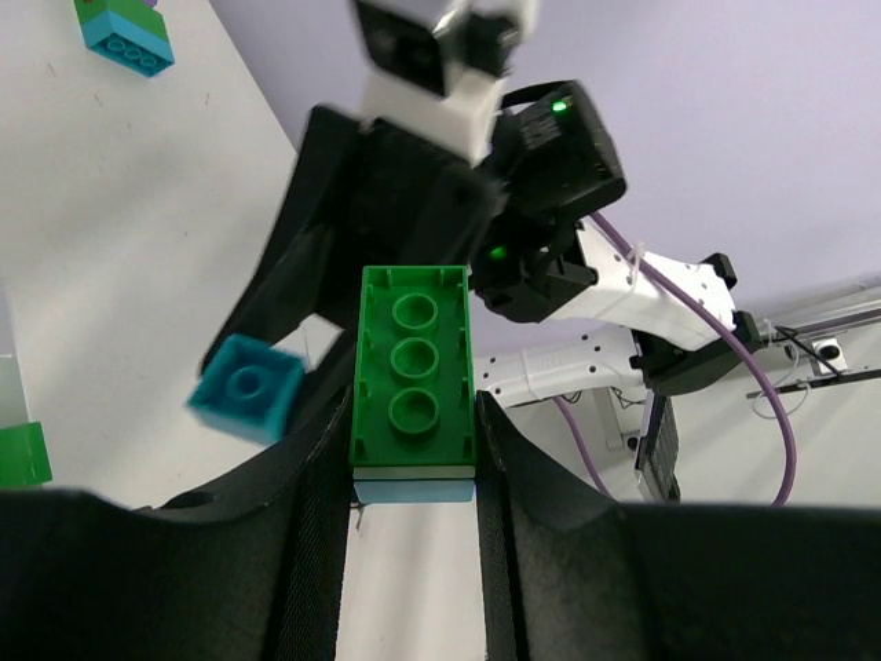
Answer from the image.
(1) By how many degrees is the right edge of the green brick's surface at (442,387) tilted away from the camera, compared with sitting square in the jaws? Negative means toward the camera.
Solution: 1
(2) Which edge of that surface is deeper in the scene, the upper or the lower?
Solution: The upper edge
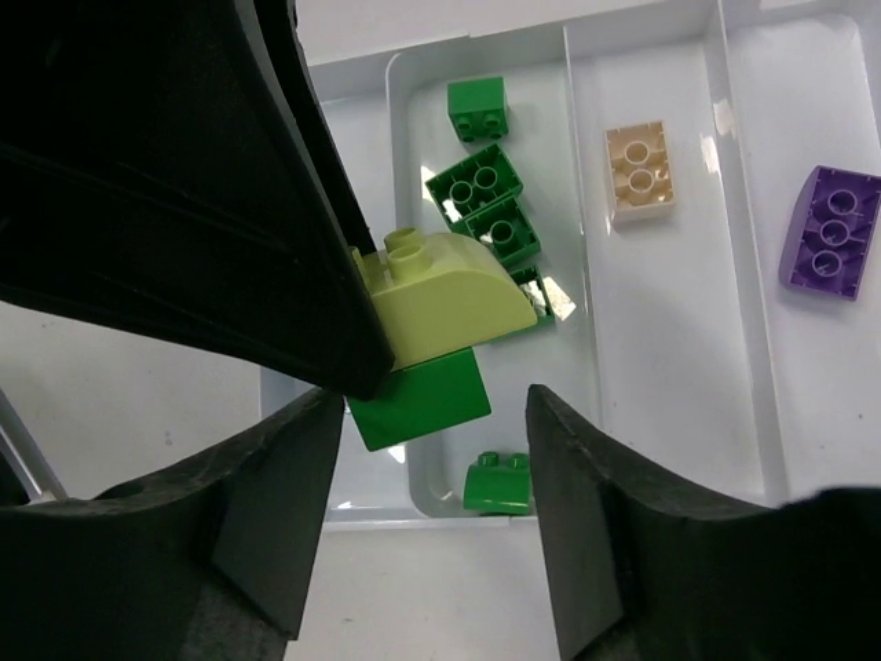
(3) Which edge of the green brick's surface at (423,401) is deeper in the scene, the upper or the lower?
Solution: The lower edge
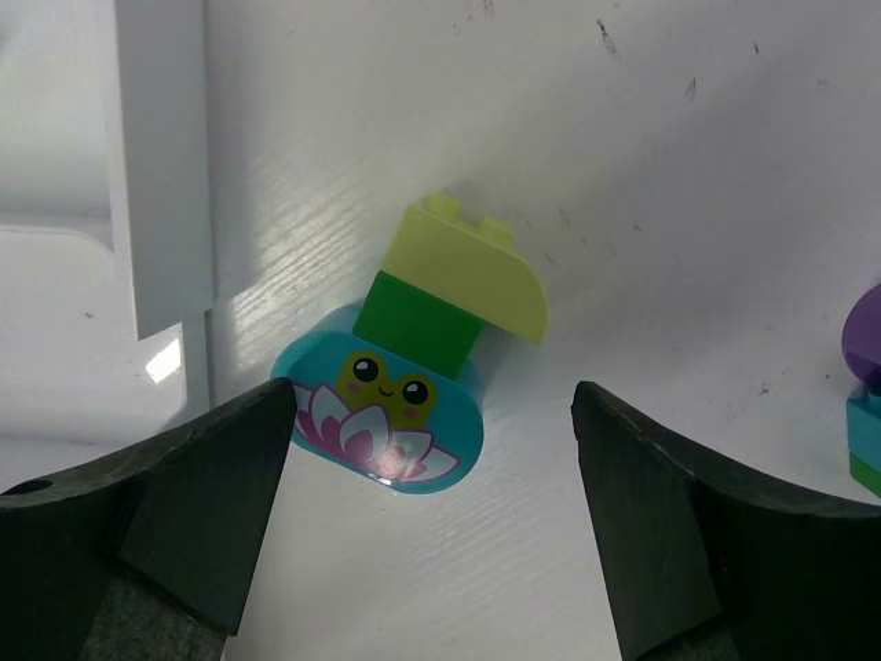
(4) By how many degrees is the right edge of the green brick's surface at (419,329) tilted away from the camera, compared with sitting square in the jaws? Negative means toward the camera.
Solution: -1
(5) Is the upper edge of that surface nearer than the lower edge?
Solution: Yep
